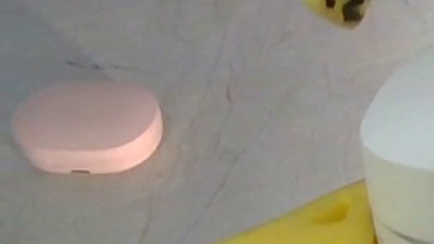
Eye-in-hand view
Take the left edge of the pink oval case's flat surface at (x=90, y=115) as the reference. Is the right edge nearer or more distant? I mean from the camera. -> Nearer
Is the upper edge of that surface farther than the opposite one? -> Yes
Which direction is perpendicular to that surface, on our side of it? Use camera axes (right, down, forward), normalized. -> [-0.11, -0.56, -0.82]
